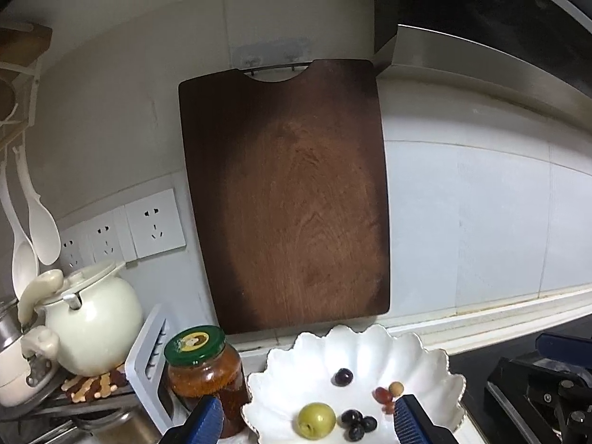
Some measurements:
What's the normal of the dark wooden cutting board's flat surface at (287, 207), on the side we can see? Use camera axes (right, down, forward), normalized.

x=0.05, y=0.14, z=-0.99

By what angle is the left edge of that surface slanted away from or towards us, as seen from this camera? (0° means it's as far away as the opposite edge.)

towards us by 2°

